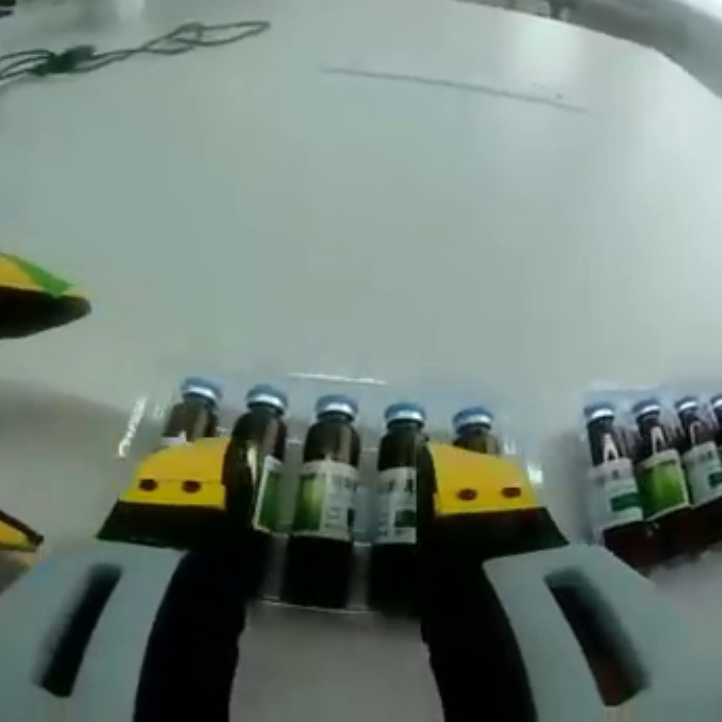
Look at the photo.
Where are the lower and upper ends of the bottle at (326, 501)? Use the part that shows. (313, 605) and (338, 395)
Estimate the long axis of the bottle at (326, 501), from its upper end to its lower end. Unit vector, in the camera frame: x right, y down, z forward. (-0.04, 0.70, -0.72)
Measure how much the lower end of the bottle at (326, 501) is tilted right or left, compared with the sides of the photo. Left by 7 degrees
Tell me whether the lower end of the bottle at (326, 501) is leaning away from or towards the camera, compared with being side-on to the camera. Towards
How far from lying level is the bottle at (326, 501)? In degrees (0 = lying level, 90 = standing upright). 12 degrees
